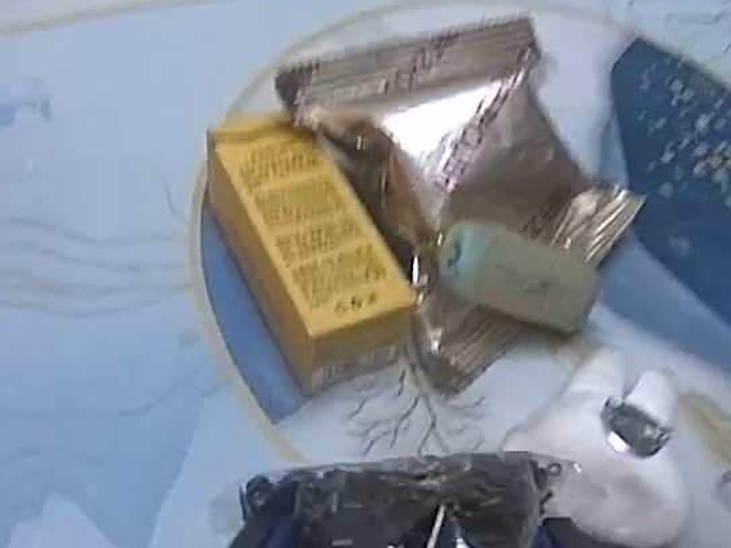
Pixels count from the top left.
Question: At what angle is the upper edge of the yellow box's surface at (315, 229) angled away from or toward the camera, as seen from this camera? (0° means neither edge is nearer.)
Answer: 37 degrees away

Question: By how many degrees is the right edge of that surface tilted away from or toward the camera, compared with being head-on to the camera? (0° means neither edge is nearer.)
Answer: 5 degrees away

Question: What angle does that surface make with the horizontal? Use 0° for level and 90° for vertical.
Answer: 4 degrees

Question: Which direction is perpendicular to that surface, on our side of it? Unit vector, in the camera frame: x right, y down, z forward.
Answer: x=0.11, y=-0.57, z=-0.82

